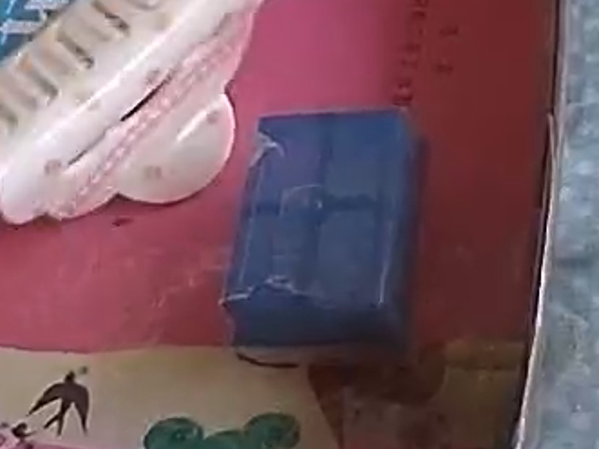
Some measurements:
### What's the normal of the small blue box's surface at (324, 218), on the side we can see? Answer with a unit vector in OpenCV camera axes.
x=-0.27, y=-0.49, z=-0.83

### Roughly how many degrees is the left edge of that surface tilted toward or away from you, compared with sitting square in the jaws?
Away by 15 degrees

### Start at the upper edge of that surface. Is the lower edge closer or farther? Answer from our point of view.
Closer

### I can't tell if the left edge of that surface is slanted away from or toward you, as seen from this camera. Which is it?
Away

